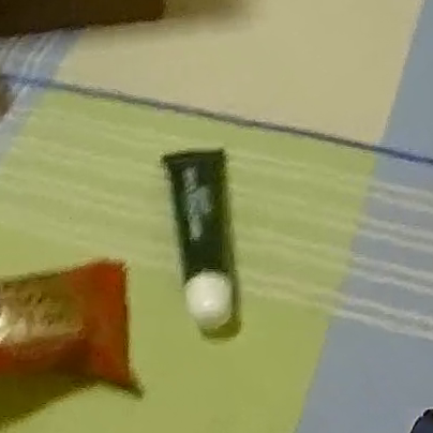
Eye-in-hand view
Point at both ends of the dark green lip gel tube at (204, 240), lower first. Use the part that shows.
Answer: (212, 330) and (196, 150)
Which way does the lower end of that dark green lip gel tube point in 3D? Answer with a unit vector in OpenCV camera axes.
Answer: x=0.08, y=0.72, z=-0.69
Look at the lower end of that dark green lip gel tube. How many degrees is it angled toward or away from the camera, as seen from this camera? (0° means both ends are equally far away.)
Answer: toward the camera by 42 deg
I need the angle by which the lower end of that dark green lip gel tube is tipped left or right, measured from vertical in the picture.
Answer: right by 5 deg
